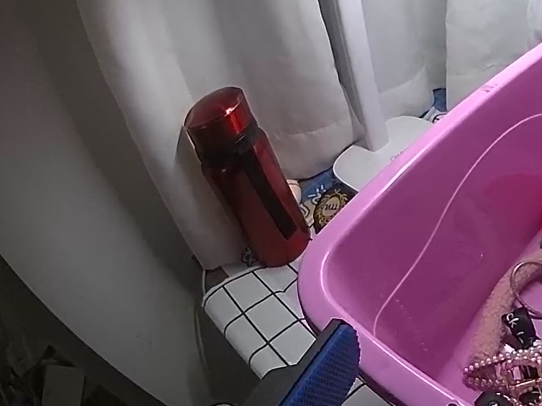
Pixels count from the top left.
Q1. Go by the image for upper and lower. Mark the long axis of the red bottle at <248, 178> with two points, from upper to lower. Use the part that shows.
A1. <208, 94> and <294, 260>

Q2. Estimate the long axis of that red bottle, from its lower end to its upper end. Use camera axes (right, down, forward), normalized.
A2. [-0.43, -0.75, -0.51]

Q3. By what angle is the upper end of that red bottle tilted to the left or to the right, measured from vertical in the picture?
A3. Left by 28 degrees

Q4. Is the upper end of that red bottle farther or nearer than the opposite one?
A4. Nearer

